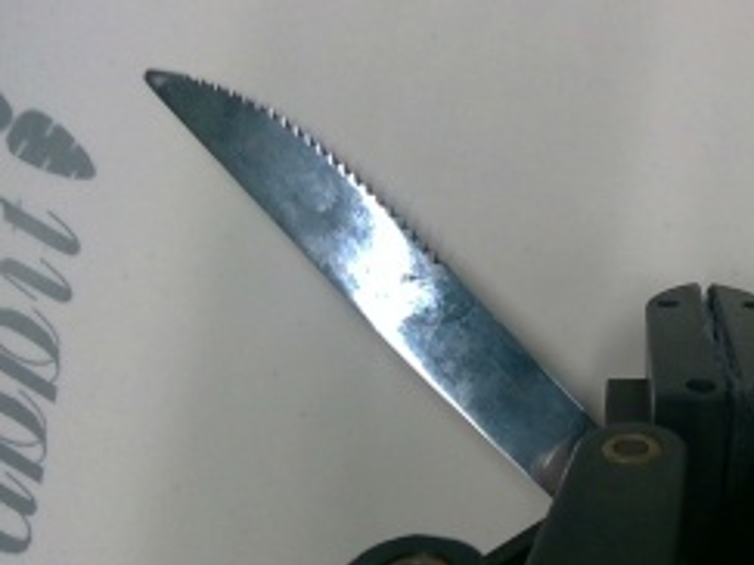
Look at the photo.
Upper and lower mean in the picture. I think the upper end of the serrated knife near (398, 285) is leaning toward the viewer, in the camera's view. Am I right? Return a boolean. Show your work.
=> Ends: upper (171, 54); lower (575, 463)
Axis, lower to upper (right, down, forward): [-0.64, -0.70, 0.31]
Result: false
